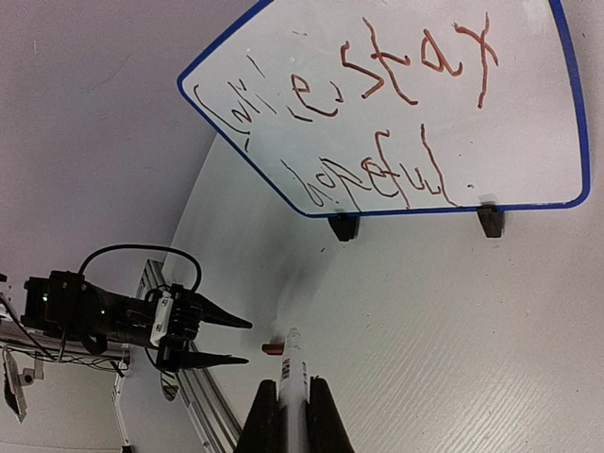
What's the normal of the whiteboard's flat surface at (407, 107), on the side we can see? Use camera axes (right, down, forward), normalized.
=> x=-0.44, y=0.81, z=-0.40
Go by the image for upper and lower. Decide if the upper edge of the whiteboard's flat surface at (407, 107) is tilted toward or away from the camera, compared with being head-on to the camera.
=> toward the camera
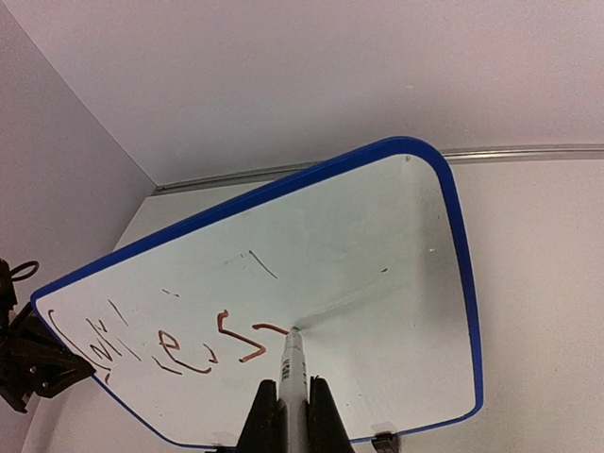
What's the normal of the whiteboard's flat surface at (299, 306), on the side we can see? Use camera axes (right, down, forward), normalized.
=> x=-0.11, y=0.47, z=-0.88
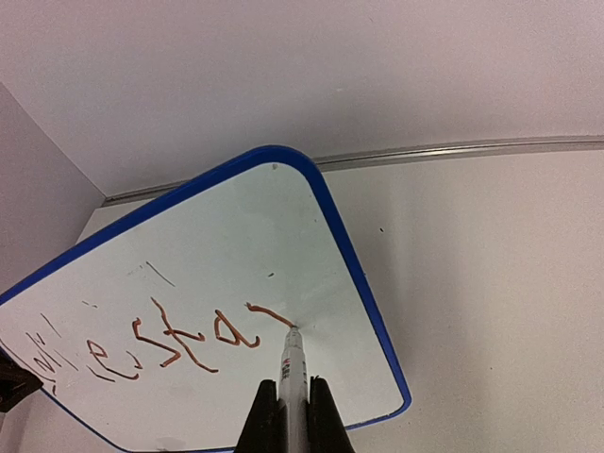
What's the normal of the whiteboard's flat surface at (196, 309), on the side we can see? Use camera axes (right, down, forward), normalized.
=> x=0.02, y=0.46, z=-0.89
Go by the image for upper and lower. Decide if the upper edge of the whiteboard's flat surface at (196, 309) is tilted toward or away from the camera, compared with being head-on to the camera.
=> toward the camera
